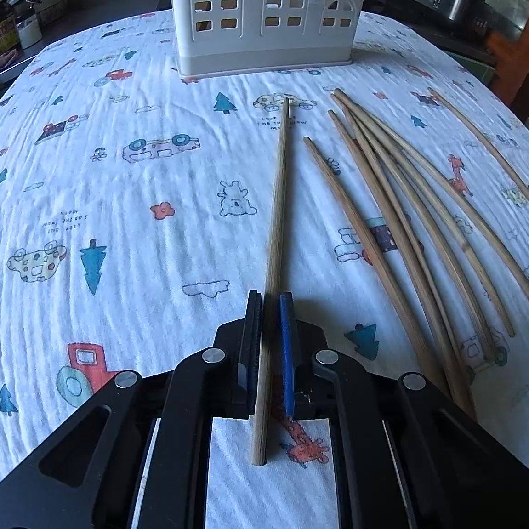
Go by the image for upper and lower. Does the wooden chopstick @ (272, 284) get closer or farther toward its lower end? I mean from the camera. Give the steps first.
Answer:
Ends: lower (256, 465); upper (286, 99)
Axis, upper to lower (right, down, forward): (-0.09, 0.90, -0.43)
Result: closer
